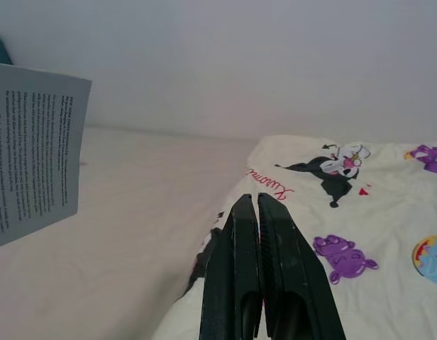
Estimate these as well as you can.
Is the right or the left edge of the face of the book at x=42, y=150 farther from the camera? right
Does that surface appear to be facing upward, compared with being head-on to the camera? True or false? false
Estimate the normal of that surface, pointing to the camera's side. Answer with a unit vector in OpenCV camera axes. [0.90, 0.35, -0.28]
